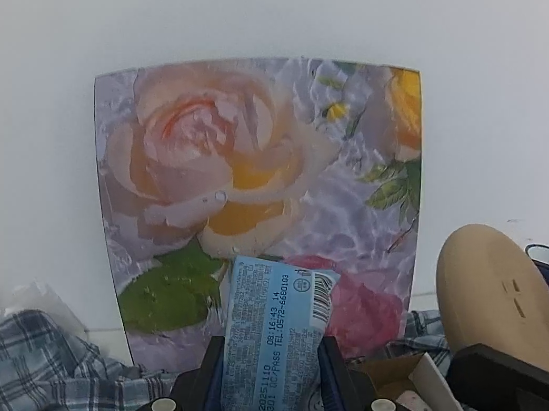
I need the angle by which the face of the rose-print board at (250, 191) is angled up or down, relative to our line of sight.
6 degrees down
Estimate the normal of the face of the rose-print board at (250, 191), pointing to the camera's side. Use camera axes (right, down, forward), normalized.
(0.11, 0.15, -0.98)
